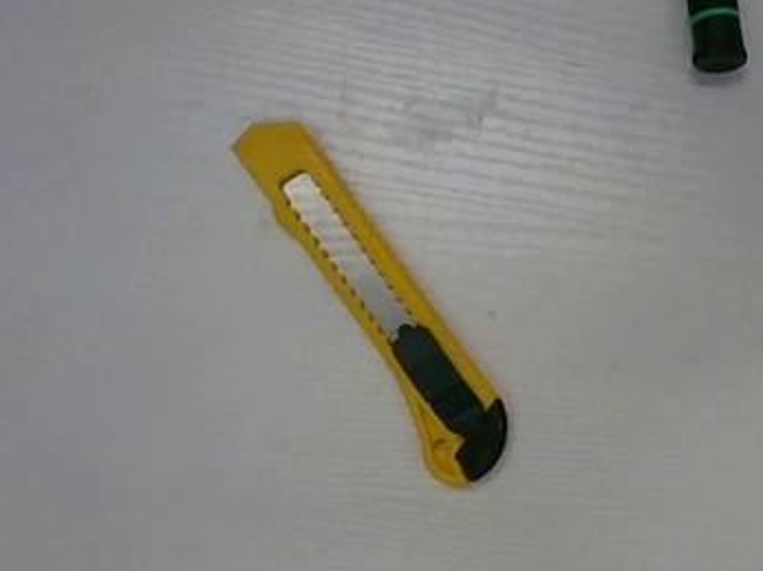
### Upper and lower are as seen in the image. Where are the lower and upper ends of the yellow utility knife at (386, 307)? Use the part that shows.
(499, 465) and (255, 123)

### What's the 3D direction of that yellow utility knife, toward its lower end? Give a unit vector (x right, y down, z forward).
(0.54, 0.80, -0.27)

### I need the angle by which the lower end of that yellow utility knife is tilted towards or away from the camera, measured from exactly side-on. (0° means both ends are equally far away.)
Towards by 15°.

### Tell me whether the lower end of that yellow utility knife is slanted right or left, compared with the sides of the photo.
Right.

